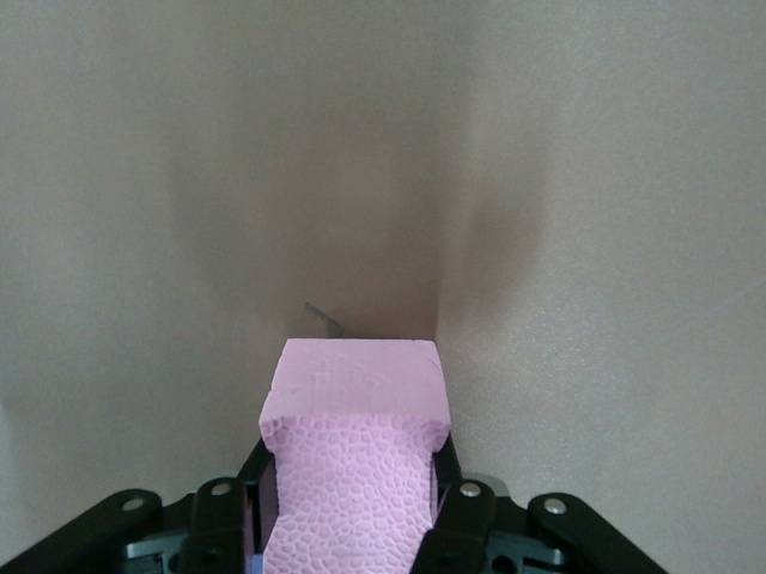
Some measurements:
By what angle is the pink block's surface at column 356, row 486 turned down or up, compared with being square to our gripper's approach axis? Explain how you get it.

Normal (right, down, forward): x=0.03, y=0.16, z=-0.99
Fingers: x=0.01, y=-0.08, z=1.00
Result: 5 degrees down

